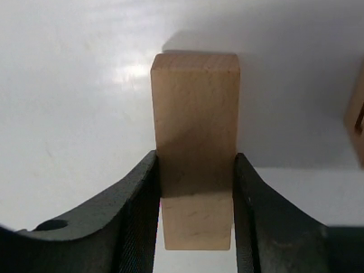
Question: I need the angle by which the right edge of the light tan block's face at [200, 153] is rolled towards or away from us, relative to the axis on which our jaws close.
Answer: Away by 2 degrees.

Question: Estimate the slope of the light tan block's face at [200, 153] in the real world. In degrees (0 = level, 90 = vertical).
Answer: 9 degrees.

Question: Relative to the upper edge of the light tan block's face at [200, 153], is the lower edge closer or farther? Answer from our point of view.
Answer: Farther.

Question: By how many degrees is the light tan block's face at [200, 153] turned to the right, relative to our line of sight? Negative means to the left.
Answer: 0

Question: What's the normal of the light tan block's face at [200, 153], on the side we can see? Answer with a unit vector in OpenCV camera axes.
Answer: [-0.05, 0.50, -0.87]

